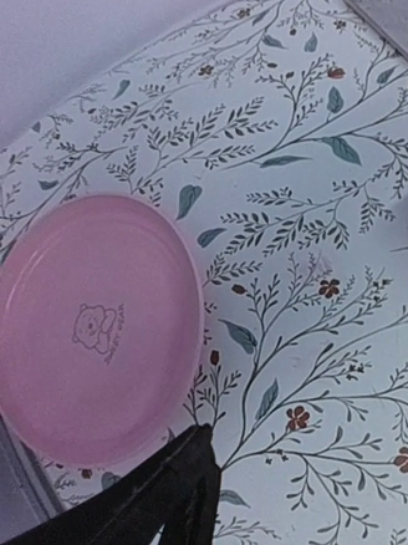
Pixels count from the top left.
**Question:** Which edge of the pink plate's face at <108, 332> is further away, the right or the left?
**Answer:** Left.

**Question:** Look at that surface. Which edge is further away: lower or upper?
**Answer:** Upper.

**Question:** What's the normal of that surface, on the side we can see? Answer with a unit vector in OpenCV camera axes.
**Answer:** [-0.31, -0.29, -0.90]

